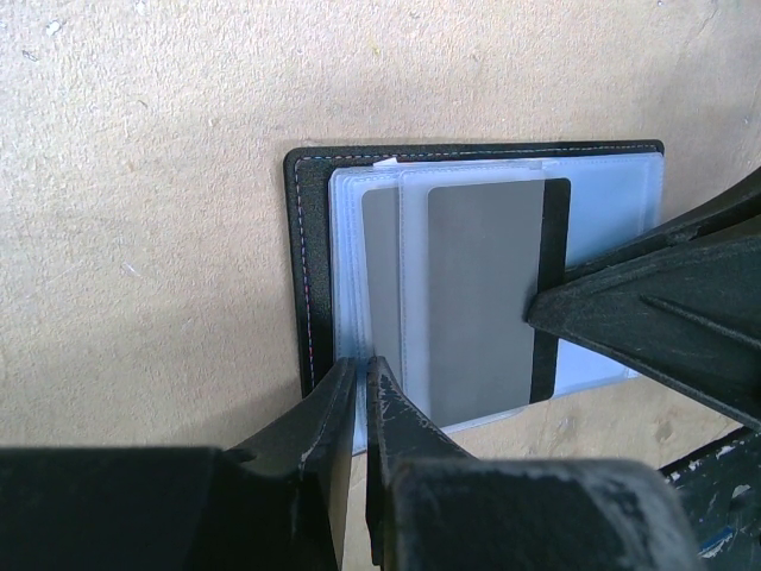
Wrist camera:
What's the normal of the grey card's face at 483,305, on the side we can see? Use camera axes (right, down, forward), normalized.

[0.39, 0.24, -0.89]

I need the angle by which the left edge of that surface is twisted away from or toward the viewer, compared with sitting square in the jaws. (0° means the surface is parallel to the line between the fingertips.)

toward the viewer by 23 deg

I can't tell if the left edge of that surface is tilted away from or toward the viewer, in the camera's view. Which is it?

toward the viewer

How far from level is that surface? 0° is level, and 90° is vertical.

2 deg

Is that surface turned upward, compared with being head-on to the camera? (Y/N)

N

